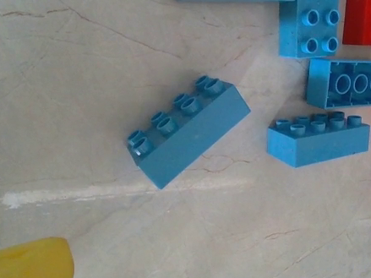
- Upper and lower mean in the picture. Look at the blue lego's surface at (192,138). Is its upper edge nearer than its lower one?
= Yes
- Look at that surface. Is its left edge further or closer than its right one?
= Closer
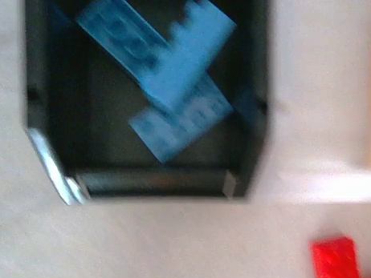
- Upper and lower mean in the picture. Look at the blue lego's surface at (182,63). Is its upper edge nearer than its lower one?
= No
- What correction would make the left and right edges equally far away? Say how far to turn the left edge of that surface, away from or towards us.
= Turn it away from us by 3 degrees
